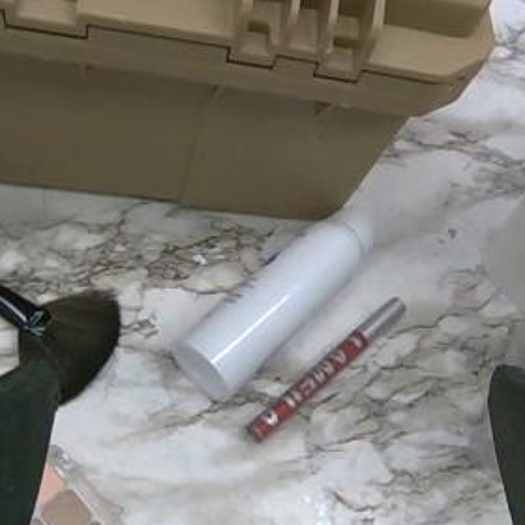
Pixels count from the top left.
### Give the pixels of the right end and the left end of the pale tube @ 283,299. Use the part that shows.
373,218 and 192,381

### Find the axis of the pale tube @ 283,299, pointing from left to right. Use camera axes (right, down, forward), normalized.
[0.67, -0.56, 0.49]

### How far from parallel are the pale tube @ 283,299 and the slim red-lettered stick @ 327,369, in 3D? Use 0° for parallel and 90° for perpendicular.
3°

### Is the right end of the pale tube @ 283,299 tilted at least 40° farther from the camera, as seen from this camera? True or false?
false

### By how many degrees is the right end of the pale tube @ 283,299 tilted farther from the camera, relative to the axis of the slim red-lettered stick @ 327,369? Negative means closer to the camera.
1

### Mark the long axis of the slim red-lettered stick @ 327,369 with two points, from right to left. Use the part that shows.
403,301 and 251,437

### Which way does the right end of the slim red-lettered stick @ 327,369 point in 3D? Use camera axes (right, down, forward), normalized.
[0.71, -0.53, 0.47]

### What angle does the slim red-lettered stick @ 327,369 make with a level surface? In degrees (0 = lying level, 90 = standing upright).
0°

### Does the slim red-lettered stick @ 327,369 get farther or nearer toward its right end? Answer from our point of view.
farther

